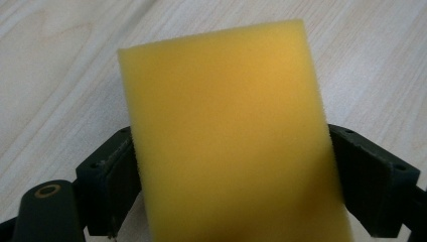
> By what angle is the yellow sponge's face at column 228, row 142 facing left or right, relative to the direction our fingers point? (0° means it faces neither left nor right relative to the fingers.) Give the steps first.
Normal (right, down, forward): [0.07, -0.06, -1.00]
Fingers: [0.00, -0.30, 0.95]
Result: 4 deg right
